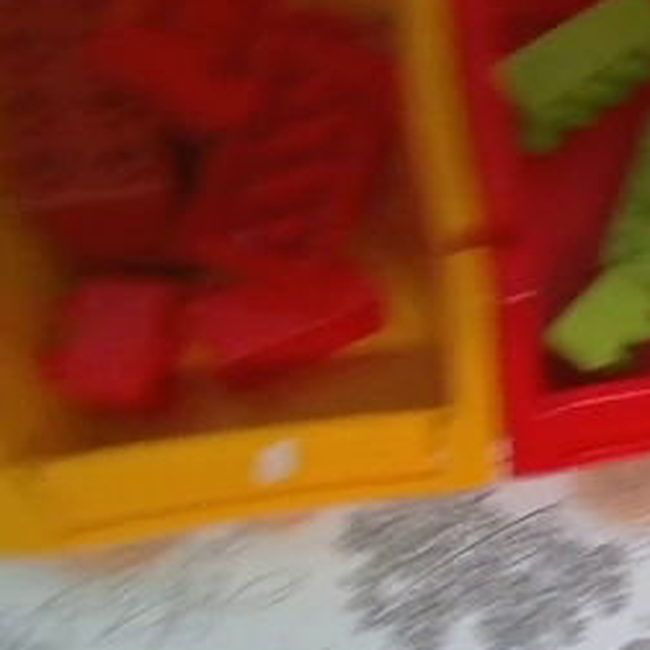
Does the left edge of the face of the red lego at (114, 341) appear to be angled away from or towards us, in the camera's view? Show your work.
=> Normal (right, down, forward): [-0.08, -0.27, -0.96]
Result: away from us
